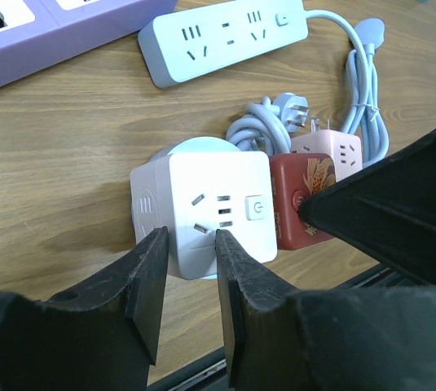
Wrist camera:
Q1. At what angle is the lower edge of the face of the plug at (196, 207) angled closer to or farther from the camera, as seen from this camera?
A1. 0 degrees.

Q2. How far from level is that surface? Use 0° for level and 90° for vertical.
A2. 6 degrees.

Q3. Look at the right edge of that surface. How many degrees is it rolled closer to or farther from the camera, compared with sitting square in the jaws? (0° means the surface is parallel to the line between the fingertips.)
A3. 29 degrees farther.

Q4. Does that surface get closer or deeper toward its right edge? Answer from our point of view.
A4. Deeper.

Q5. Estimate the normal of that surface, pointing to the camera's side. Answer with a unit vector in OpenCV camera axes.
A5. [0.52, -0.04, -0.86]

